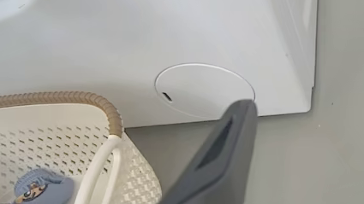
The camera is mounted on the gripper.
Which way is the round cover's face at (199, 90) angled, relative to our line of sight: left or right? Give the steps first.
Normal (right, down, forward): x=-0.21, y=0.84, z=-0.50
Result: Left.
